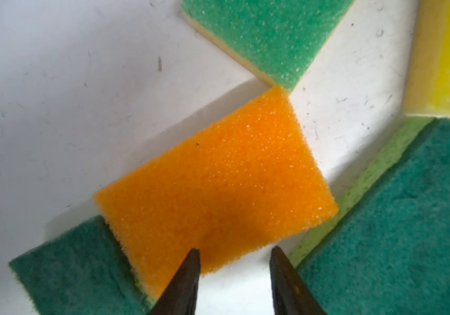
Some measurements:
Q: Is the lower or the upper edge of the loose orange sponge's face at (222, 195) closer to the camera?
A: Upper
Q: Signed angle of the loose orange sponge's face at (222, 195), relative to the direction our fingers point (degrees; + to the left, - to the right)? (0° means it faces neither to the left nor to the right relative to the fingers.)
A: 7
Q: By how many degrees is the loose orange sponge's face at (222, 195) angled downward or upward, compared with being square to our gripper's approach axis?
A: Up by 22°
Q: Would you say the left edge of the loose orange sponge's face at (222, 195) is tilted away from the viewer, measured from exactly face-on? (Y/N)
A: Y
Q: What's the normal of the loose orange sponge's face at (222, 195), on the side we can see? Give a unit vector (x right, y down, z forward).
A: [-0.15, 0.10, -0.98]
